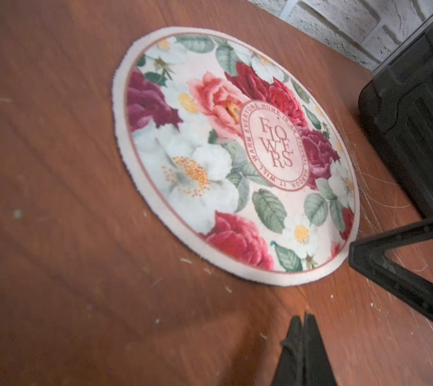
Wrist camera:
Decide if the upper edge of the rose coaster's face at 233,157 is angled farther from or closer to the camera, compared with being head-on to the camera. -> farther
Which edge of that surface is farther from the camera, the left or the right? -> right
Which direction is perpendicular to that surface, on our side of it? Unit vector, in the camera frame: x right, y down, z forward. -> [0.34, -0.42, -0.84]
